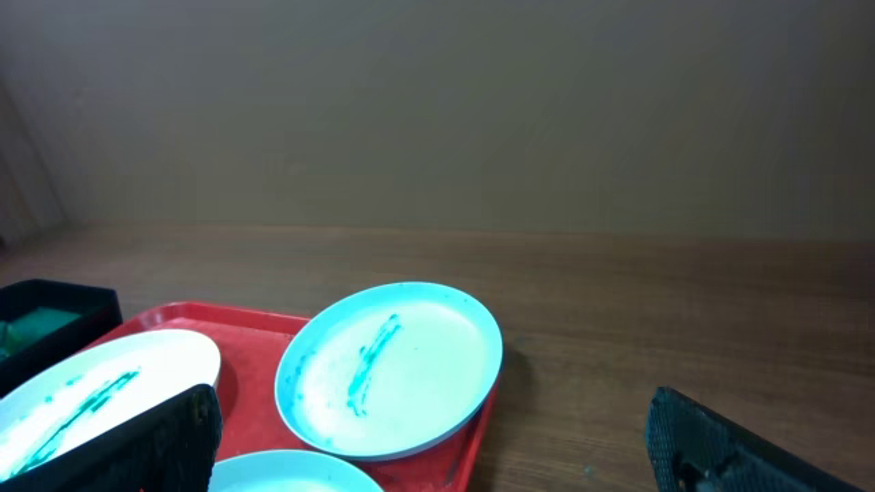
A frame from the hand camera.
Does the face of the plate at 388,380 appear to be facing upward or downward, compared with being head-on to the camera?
Up
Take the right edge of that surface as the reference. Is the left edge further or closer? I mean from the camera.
Further
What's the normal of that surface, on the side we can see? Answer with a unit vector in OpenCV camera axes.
(-0.15, -0.84, -0.52)
